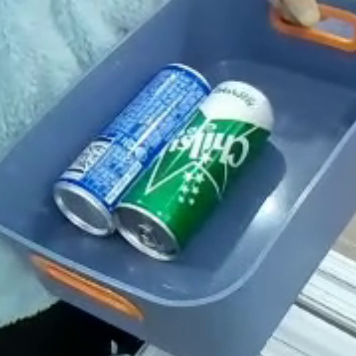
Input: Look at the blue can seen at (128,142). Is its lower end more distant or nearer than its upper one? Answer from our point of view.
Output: nearer
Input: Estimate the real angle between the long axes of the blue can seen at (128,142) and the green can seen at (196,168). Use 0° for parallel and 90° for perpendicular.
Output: 1 deg
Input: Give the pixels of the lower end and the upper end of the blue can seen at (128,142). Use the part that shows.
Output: (64,216) and (195,70)
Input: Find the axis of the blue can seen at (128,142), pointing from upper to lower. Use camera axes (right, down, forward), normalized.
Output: [-0.55, 0.68, -0.49]
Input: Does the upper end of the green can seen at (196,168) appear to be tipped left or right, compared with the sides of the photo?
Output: right
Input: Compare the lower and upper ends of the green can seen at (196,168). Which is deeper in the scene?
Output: the upper end
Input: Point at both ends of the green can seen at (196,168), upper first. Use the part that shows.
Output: (261,93) and (134,246)
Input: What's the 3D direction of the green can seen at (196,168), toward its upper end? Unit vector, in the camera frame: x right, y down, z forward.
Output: [0.56, -0.69, 0.47]
